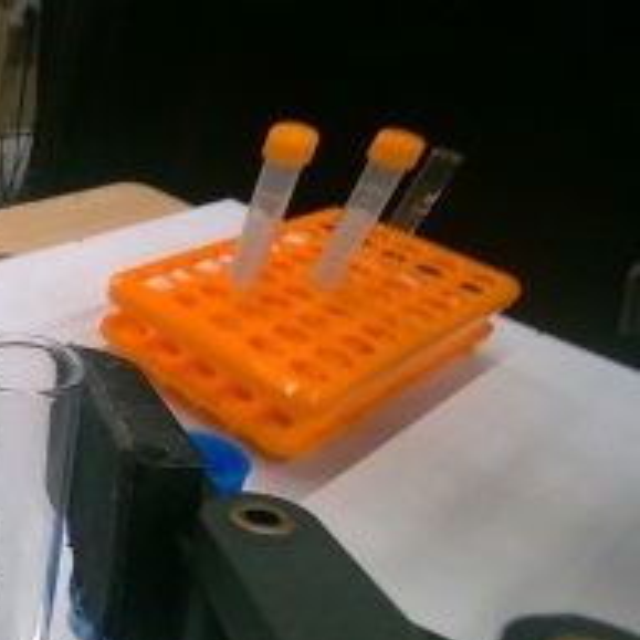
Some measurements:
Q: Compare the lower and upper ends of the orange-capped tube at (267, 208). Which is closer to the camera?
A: upper
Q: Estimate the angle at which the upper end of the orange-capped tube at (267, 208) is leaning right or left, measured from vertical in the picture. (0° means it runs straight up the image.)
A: right by 20°
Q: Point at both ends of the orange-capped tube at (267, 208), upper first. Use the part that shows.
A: (298, 123) and (238, 287)
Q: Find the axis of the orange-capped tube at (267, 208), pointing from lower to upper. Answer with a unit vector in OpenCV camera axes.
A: [0.32, -0.76, -0.56]
